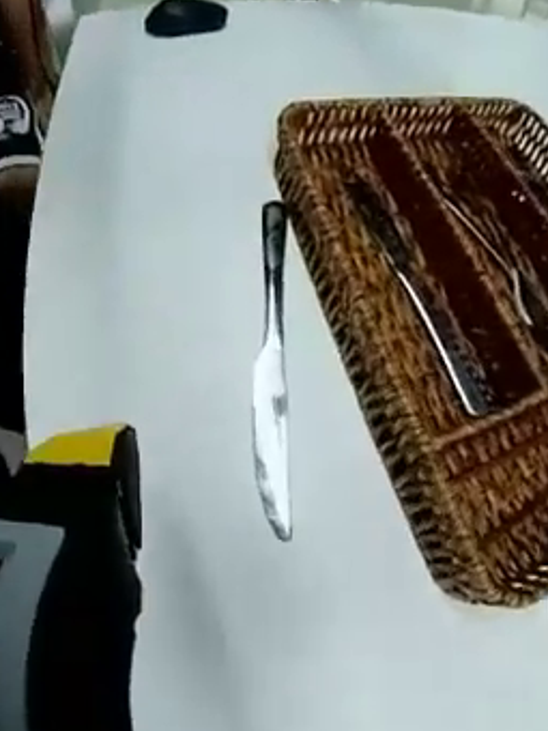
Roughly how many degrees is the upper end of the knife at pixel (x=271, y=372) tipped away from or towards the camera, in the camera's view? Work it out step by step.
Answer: Ends: upper (x=276, y=203); lower (x=273, y=540)
Axis, lower to upper (right, down, forward): (0.02, -0.93, 0.38)
Result: Away by 25 degrees.
